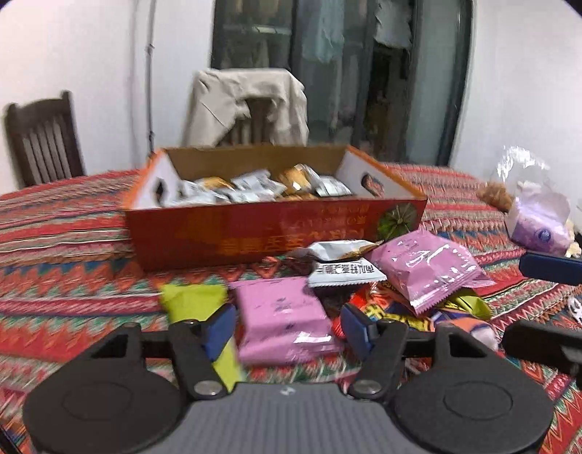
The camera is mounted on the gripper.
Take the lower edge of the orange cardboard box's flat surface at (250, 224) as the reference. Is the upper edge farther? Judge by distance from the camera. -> No.
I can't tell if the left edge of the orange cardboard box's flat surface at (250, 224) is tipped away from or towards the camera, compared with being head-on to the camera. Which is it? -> Towards.
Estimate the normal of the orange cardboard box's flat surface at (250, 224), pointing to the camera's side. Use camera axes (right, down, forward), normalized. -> (0.27, 0.55, -0.79)
